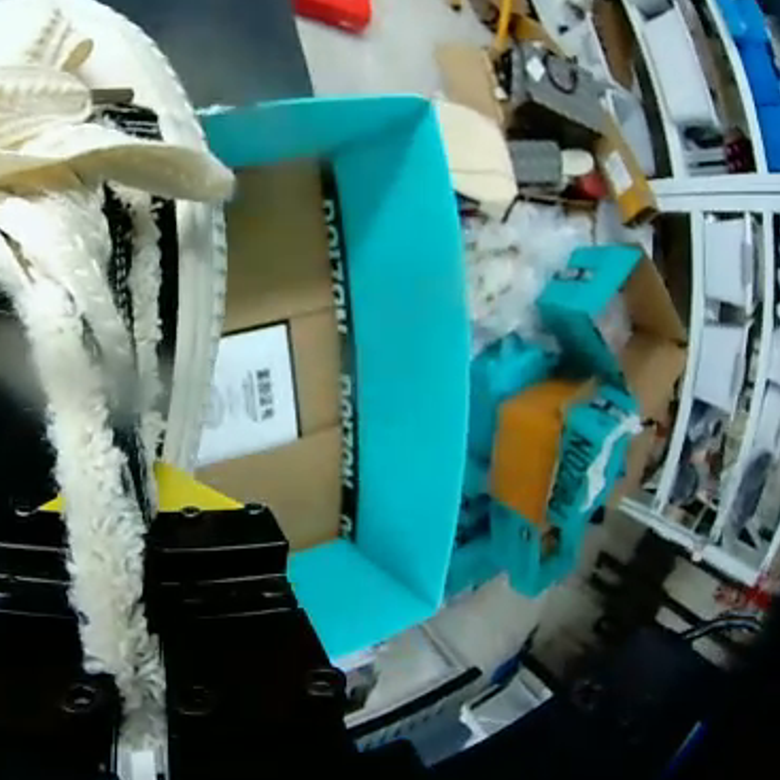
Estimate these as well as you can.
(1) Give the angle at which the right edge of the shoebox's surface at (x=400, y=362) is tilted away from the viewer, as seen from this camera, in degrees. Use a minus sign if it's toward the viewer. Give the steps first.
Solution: Normal (right, down, forward): x=-0.71, y=0.27, z=-0.65
Result: -45
